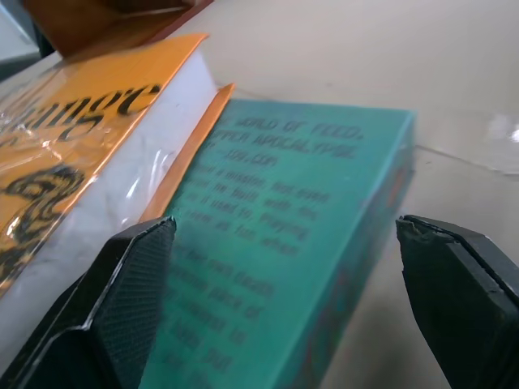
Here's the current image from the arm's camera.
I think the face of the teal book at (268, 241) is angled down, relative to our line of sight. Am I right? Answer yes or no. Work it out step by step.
Normal (right, down, forward): [-0.39, -0.62, -0.69]
Result: No.

